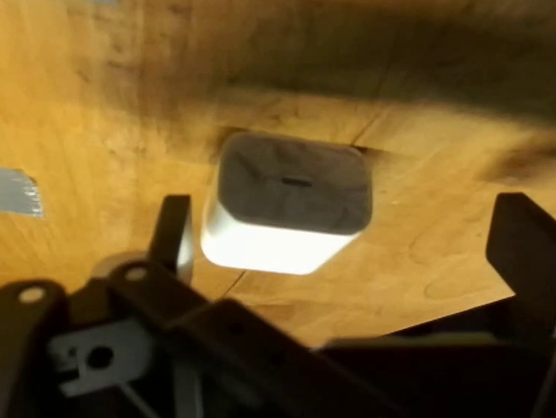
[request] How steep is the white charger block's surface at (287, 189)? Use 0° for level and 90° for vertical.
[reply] 90 deg
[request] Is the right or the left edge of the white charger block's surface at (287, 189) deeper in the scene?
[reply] the right edge
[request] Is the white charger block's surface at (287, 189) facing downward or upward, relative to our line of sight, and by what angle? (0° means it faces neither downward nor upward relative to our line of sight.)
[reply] upward by 23 deg
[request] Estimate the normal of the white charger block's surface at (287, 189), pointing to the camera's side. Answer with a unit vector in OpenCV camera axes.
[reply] (0.17, -0.35, -0.92)
